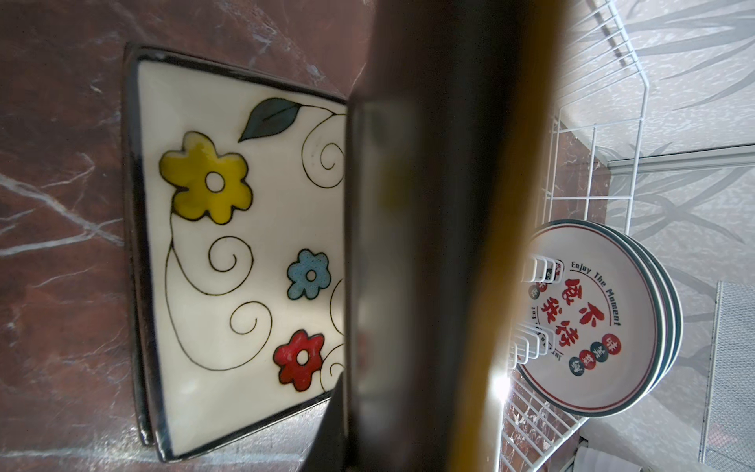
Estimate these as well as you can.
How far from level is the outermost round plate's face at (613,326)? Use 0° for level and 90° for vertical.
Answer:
67°.
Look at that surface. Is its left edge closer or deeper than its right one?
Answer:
Deeper.
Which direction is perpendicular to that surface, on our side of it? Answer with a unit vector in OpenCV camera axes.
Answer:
(-0.96, -0.13, -0.24)
